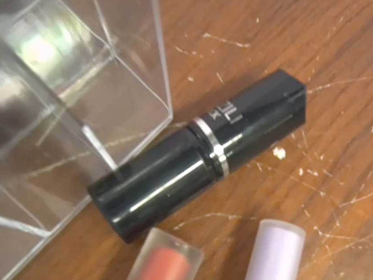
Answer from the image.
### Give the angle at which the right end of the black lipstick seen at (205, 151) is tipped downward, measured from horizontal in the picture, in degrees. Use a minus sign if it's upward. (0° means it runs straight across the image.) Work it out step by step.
Ends: right (303, 83); left (107, 220)
Result: -35

